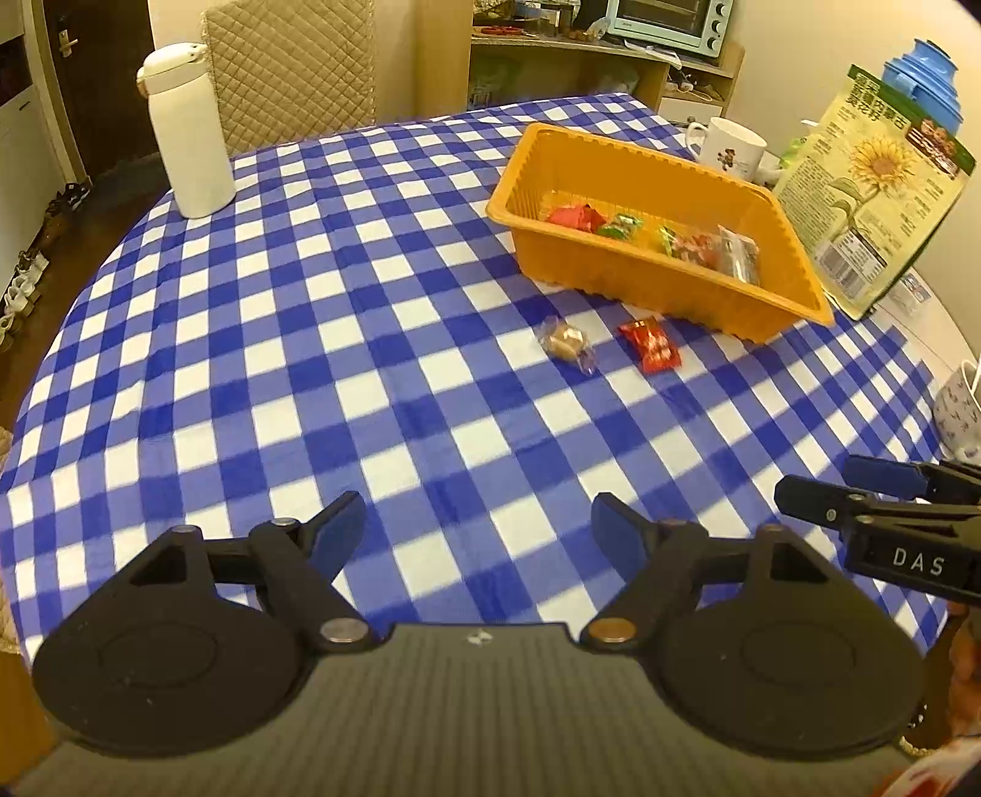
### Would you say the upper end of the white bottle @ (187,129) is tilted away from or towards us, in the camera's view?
Towards.

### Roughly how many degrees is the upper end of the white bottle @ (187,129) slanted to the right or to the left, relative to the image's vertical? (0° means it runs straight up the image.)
14° left.

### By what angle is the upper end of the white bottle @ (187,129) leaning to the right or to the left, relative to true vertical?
1° left.

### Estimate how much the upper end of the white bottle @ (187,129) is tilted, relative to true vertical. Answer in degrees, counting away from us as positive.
1

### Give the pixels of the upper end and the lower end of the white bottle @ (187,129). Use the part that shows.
(169,45) and (212,213)

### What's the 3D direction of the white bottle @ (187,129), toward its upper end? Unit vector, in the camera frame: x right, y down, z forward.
[0.08, -0.57, -0.82]

